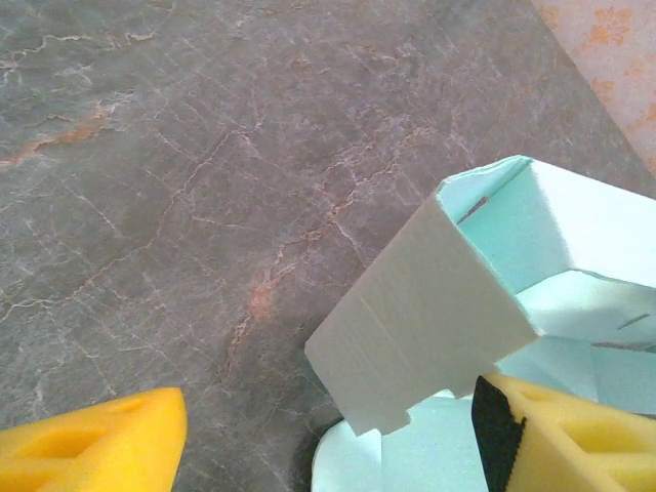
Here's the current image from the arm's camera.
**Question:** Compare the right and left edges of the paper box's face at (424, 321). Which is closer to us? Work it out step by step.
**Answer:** Normal (right, down, forward): (-0.78, 0.24, -0.58)
Result: Right

